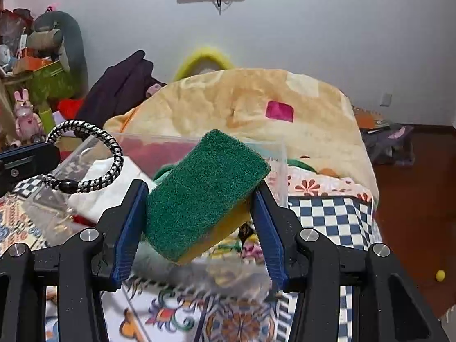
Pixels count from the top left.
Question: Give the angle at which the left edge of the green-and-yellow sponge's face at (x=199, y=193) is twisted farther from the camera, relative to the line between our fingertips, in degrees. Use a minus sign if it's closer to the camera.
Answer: 9

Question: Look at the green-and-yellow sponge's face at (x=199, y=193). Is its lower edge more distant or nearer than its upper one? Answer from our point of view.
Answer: nearer

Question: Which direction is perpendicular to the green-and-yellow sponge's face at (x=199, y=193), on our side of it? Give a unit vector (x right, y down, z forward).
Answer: x=-0.04, y=-0.35, z=-0.94

